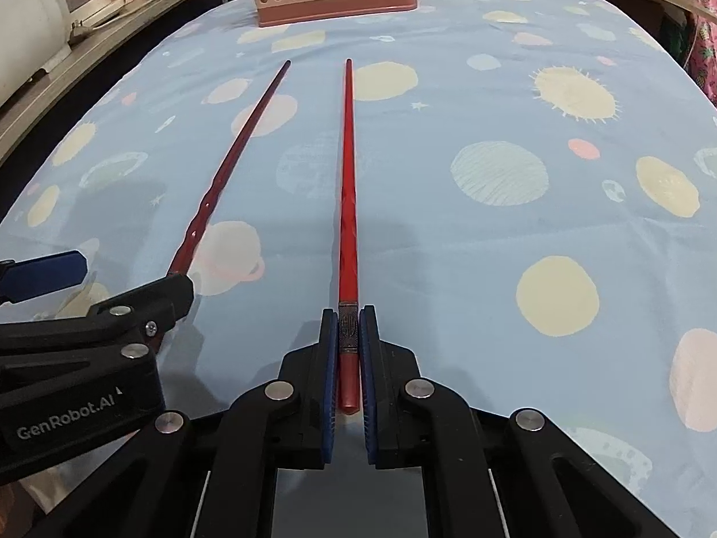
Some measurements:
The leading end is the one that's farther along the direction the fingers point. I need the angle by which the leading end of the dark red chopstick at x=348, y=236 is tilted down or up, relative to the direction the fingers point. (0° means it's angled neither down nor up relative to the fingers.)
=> Up by 36°.
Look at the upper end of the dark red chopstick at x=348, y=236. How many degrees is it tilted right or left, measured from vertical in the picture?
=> 0°.
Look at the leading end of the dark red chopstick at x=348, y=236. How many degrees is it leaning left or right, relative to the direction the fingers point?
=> 0°.
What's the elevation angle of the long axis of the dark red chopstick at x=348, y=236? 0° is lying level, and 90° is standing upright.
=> 2°.
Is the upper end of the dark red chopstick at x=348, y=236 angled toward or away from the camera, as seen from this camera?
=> Away from the camera.
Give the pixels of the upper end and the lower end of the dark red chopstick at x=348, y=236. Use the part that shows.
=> x=348, y=59 and x=349, y=414
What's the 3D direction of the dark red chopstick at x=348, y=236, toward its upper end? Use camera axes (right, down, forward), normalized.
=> x=-0.02, y=-0.83, z=0.55
